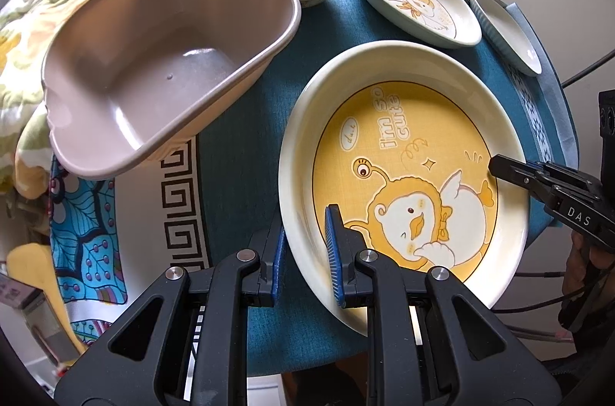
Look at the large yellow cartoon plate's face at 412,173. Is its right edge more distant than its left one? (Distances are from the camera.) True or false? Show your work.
Normal (right, down, forward): x=0.14, y=-0.09, z=-0.99
Result: True.
